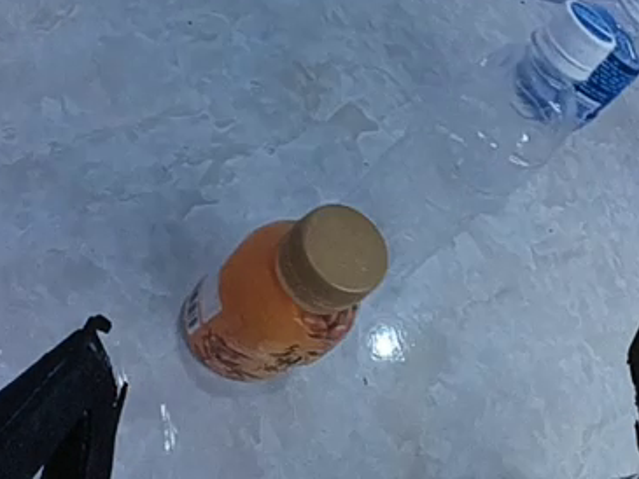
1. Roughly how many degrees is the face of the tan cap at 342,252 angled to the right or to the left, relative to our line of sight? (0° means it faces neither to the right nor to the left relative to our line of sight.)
32° to the right
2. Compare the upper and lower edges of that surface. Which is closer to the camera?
the lower edge
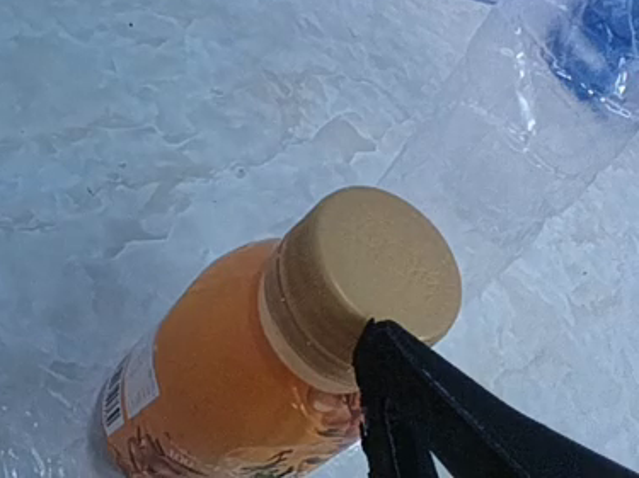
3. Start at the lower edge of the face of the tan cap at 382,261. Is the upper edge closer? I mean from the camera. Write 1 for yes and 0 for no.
0
